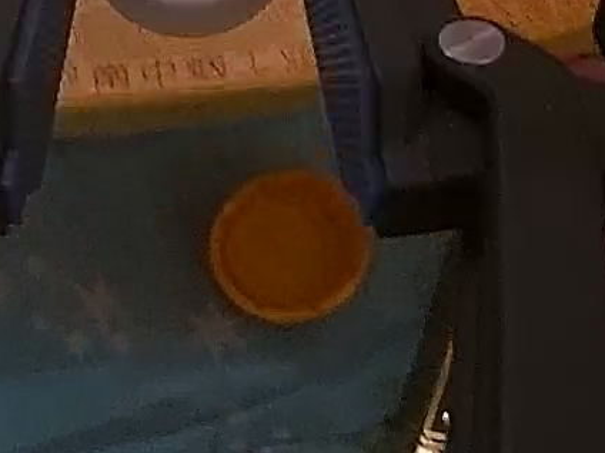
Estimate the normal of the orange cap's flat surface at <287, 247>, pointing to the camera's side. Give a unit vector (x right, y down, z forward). x=0.30, y=-0.02, z=-0.95
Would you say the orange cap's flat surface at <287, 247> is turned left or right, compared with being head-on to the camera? Right
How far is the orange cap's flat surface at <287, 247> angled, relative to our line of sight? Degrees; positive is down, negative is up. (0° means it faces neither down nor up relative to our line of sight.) 0
